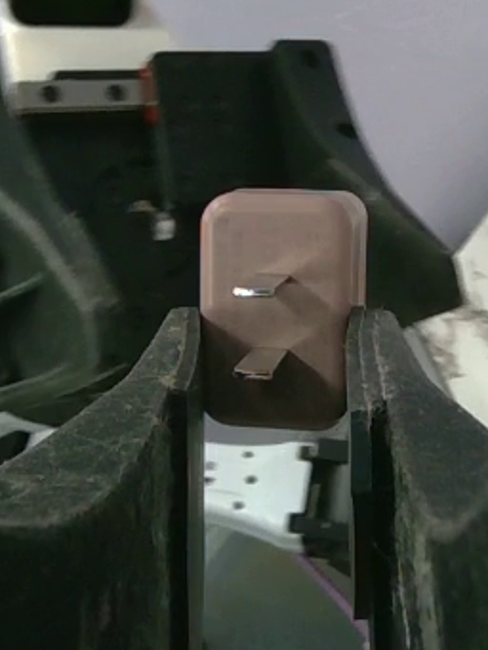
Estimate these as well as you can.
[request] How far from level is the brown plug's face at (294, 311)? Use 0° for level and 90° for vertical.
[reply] 64 deg
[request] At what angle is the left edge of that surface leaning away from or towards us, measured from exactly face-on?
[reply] 2 deg away from us
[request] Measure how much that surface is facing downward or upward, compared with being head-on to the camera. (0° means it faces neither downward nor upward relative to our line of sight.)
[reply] 3 deg downward
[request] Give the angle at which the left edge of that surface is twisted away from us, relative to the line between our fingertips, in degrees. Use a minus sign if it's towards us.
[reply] 1
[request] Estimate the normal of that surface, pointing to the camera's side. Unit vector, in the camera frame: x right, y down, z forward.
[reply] x=-0.10, y=0.07, z=-0.99
